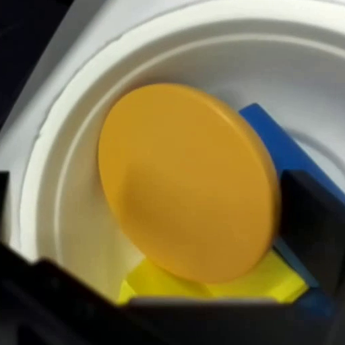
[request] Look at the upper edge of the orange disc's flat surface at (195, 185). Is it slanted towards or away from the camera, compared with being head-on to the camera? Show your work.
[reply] Normal (right, down, forward): x=-0.57, y=0.26, z=-0.78
Result: Towards
